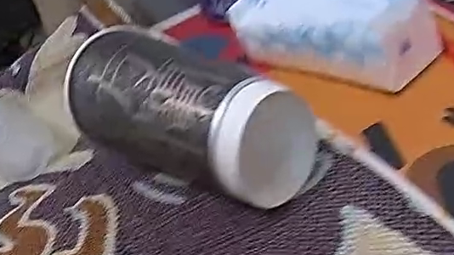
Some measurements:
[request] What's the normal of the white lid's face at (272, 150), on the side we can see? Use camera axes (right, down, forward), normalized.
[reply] [0.66, 0.22, -0.72]
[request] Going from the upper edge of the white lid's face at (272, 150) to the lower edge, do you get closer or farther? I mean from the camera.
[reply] farther
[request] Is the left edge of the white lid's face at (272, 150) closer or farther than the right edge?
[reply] closer
